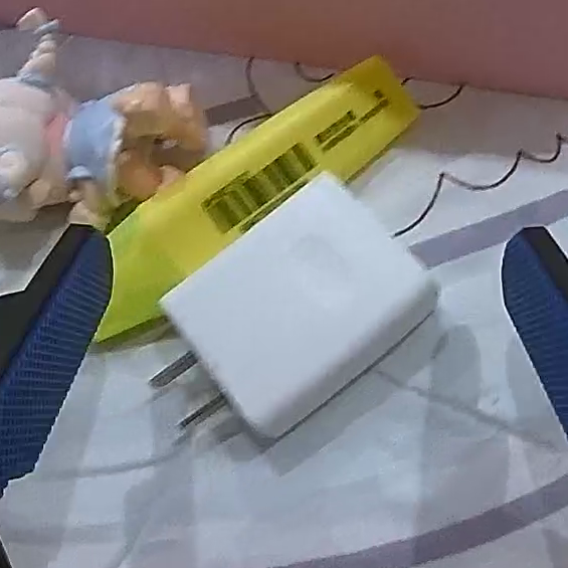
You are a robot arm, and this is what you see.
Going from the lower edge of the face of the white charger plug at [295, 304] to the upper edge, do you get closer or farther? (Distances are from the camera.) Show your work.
Normal (right, down, forward): (-0.18, -0.27, -0.95)
Result: farther

